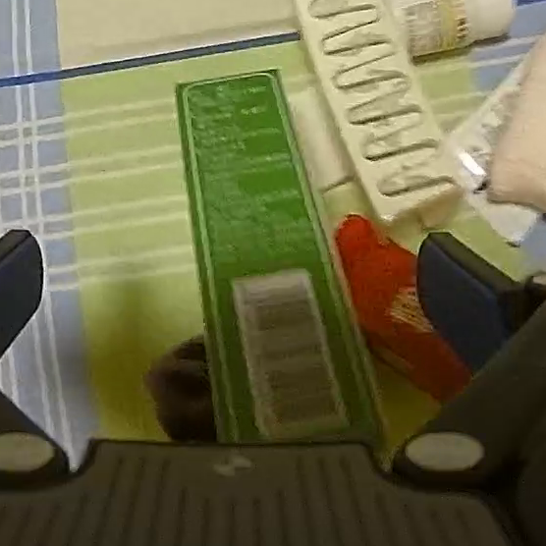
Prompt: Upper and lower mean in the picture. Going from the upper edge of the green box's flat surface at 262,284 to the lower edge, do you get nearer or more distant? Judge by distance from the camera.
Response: Nearer.

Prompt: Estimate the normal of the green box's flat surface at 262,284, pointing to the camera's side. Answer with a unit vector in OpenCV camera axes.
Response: x=-0.06, y=-0.58, z=-0.81

